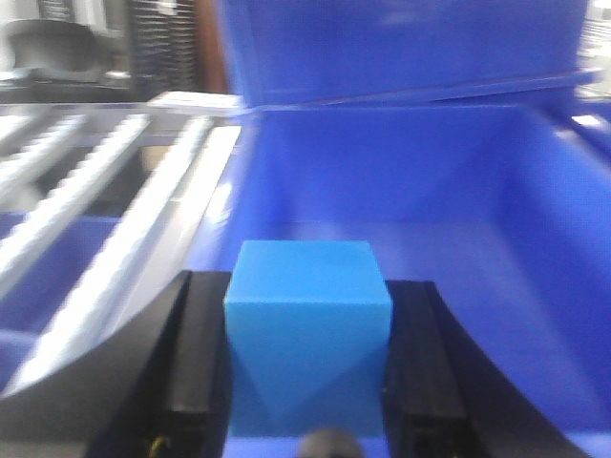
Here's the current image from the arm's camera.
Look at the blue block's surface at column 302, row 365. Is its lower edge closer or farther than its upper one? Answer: farther
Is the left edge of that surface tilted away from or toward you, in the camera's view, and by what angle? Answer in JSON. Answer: {"direction": "away", "degrees": 1}
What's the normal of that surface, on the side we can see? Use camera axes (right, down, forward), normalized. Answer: x=-0.01, y=0.47, z=-0.88
